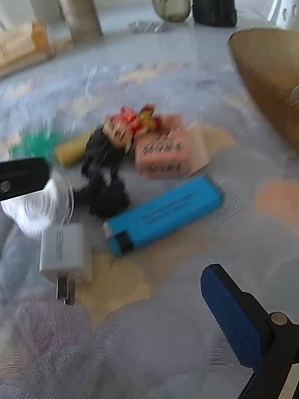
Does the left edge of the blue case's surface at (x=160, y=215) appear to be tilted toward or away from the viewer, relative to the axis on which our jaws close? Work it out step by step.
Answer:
Normal (right, down, forward): (-0.04, -0.56, -0.83)
Line between the fingertips: (0.98, 0.00, 0.22)
Result: Away from the viewer.
